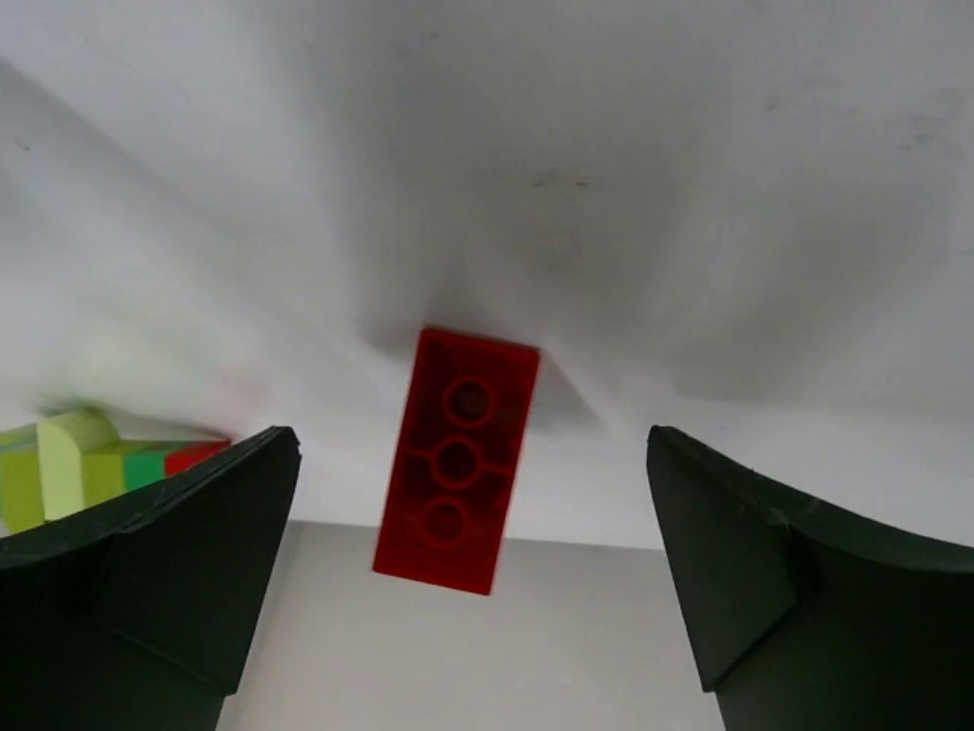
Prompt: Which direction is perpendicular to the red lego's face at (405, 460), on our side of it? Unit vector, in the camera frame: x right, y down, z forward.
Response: [-0.02, -0.02, -1.00]

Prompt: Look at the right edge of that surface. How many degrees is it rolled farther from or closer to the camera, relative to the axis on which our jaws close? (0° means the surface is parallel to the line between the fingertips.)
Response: 1 degree closer

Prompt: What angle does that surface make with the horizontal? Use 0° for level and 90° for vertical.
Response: 65 degrees

